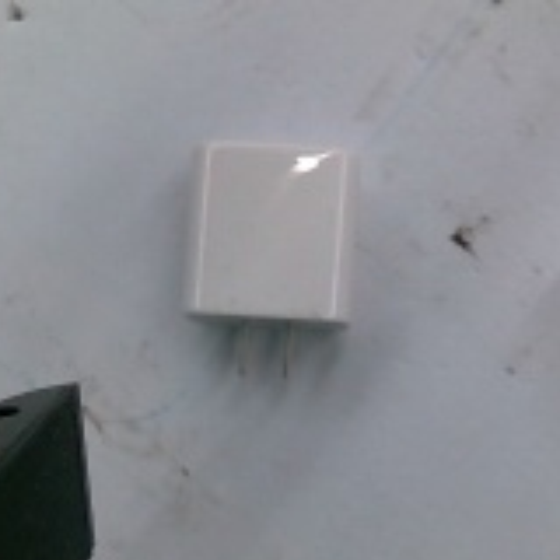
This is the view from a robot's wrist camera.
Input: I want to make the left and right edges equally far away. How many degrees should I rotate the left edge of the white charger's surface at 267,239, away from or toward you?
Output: turn it 3° toward me
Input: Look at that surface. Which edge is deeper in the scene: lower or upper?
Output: the upper edge
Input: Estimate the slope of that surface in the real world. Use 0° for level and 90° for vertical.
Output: 2°
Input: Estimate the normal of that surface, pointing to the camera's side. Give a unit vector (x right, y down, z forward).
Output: x=-0.04, y=-0.21, z=-0.98
